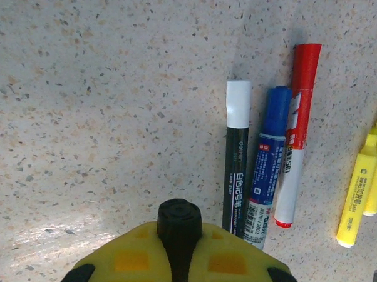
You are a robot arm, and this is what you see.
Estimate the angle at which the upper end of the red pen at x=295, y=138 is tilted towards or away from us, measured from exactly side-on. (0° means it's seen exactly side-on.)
12 deg towards us

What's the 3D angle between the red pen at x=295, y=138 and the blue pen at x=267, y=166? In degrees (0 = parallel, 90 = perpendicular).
8 deg

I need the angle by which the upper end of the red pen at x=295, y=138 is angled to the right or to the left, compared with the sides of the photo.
9 deg to the right

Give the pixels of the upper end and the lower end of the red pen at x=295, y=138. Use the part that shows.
x=310, y=43 and x=281, y=227

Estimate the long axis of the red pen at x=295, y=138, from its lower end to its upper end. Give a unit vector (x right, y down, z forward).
[0.04, -0.97, -0.23]

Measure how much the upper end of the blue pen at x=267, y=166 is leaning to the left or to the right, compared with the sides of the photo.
11 deg to the right

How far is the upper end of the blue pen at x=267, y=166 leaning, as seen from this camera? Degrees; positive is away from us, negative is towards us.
-11

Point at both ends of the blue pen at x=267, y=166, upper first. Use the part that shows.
x=282, y=86 and x=251, y=246

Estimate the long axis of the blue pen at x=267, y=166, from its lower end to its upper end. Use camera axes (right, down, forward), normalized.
[0.13, -0.98, -0.13]

